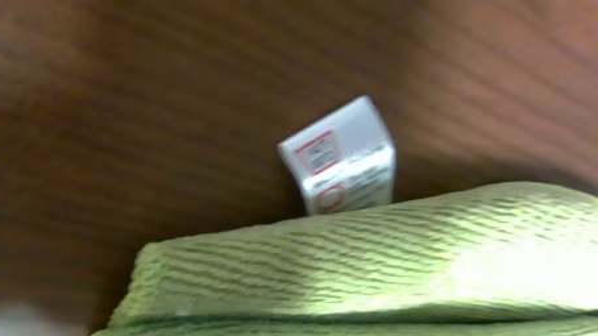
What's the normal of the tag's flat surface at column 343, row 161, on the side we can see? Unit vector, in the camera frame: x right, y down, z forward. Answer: x=0.54, y=0.21, z=-0.82
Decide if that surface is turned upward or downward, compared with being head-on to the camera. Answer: Down
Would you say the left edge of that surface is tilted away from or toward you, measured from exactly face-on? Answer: Toward
